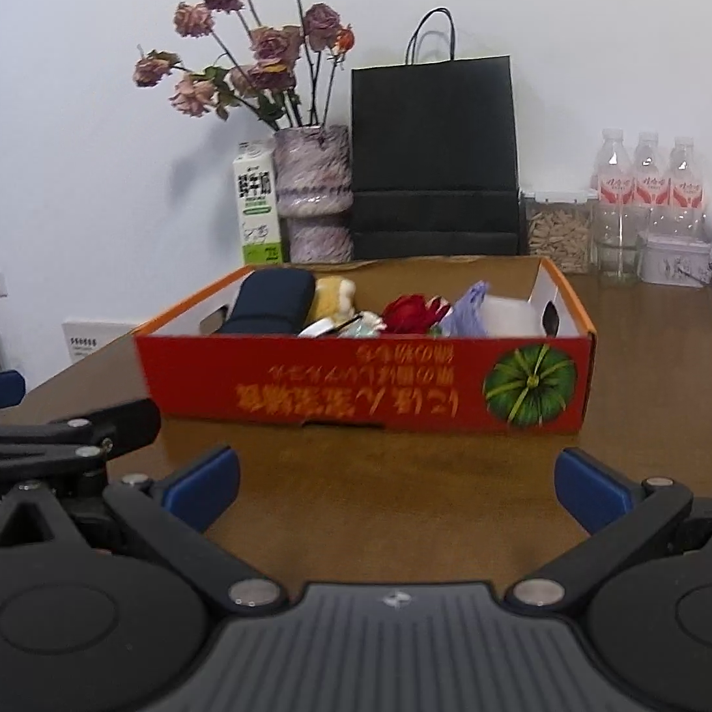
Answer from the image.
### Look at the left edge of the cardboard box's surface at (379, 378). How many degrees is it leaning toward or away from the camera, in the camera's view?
away by 12°

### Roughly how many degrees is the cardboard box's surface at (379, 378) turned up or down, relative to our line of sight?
down by 30°

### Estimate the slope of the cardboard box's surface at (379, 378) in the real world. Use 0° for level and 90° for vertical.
88°

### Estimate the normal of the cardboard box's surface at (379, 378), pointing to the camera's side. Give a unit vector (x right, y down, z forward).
x=-0.22, y=0.44, z=-0.87

